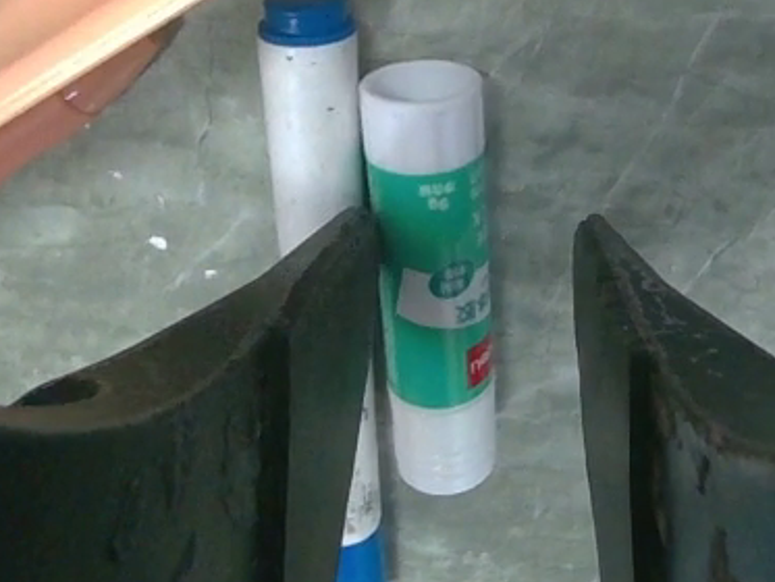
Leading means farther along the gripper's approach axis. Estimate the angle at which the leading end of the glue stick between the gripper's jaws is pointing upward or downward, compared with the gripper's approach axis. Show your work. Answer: Ends: upper (416, 60); lower (449, 495)
Axis, lower to upper (right, down, forward): (-0.09, -0.86, -0.50)
Fingers: (0.08, -0.88, 0.47)
Result: upward by 59°
